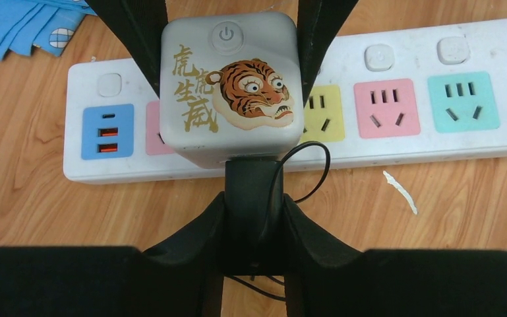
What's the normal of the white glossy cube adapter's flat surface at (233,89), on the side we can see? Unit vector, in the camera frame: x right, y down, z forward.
[-0.06, -0.17, -0.98]

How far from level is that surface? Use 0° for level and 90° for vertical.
4 deg

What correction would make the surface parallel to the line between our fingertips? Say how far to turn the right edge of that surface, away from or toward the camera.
turn it away from the camera by 2 deg

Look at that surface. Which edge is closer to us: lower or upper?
lower

